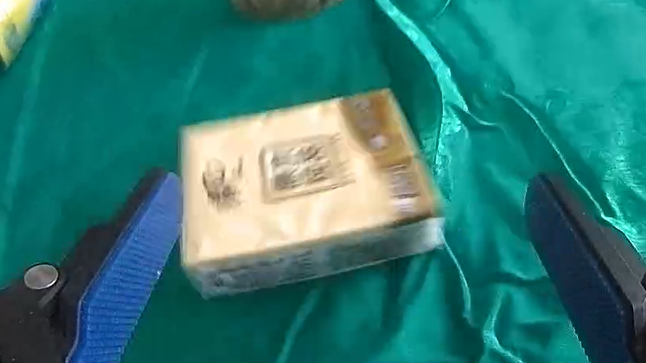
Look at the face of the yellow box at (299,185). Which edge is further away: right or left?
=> left
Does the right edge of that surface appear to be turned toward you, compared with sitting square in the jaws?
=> yes
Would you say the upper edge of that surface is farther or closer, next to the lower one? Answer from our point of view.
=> farther
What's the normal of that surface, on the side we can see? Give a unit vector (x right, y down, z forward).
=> (-0.19, -0.52, -0.83)
